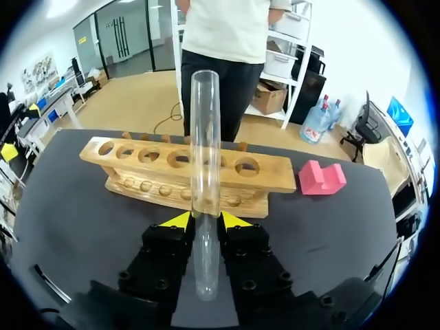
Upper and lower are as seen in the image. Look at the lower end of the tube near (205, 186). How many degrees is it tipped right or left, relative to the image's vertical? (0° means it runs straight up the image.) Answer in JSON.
{"direction": "right", "degrees": 1}
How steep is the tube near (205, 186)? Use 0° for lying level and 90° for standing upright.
29°
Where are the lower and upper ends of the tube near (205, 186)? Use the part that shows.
(208, 300) and (205, 70)
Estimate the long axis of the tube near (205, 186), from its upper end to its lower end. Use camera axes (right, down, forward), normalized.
x=0.02, y=0.99, z=-0.12
